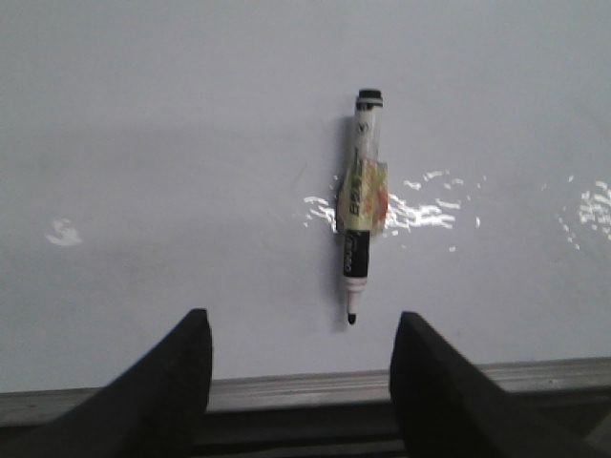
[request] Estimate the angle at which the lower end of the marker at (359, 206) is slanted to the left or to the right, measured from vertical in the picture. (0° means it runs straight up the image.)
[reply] 3 degrees left
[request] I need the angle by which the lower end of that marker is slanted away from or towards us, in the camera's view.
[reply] 6 degrees away
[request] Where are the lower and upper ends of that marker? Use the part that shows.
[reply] (352, 324) and (366, 88)
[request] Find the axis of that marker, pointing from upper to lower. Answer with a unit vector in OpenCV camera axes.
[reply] [-0.05, 0.99, 0.15]
